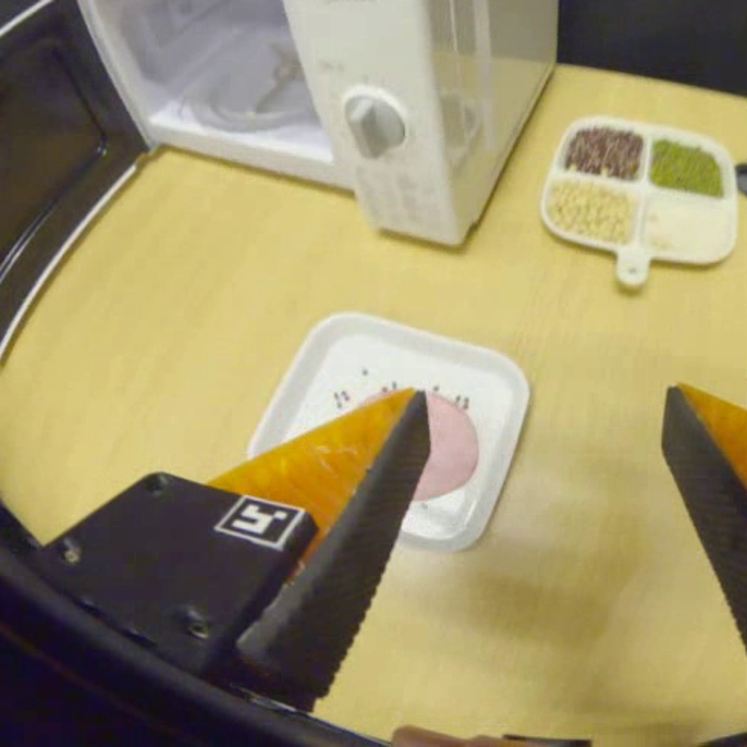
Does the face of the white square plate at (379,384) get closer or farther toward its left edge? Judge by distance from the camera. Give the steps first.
Normal (right, down, forward): [-0.26, -0.37, -0.89]
Result: farther
